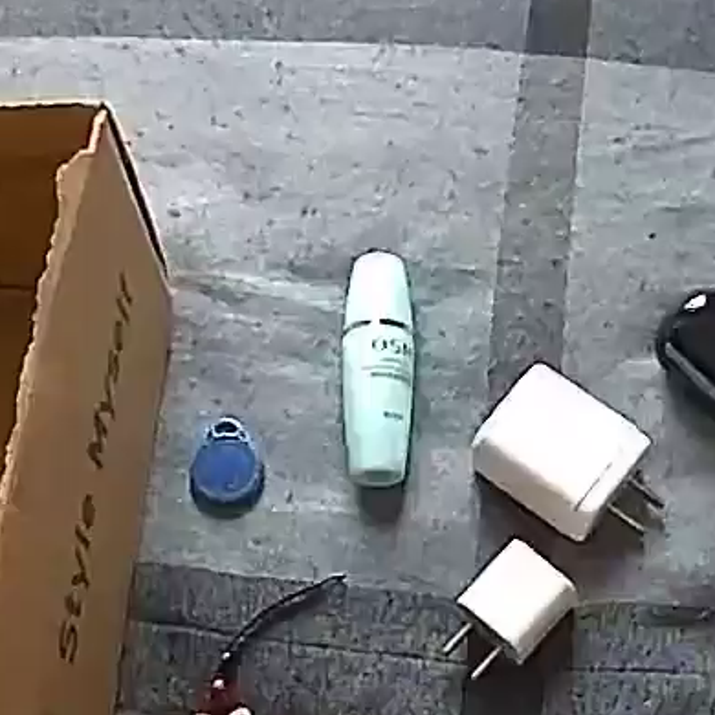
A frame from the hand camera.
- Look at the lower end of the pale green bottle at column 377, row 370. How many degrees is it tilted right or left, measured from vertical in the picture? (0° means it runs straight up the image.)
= 1° left
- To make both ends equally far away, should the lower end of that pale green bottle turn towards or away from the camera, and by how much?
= turn it 25° away from the camera
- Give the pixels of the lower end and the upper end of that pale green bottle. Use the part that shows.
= column 376, row 490 and column 379, row 250
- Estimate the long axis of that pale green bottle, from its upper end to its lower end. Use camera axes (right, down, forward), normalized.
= (-0.02, 0.90, -0.43)
